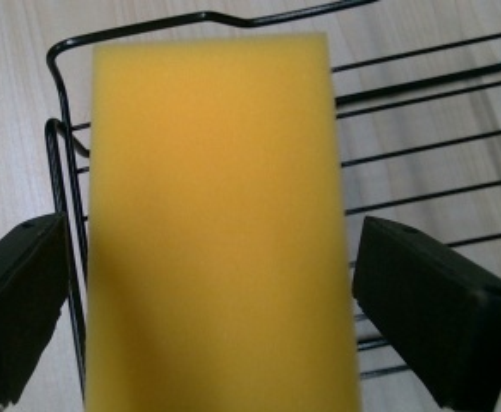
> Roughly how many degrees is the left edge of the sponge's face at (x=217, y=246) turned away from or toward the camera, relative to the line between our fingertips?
3 degrees away
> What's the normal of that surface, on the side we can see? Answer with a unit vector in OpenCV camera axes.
(0.15, -0.18, -0.97)
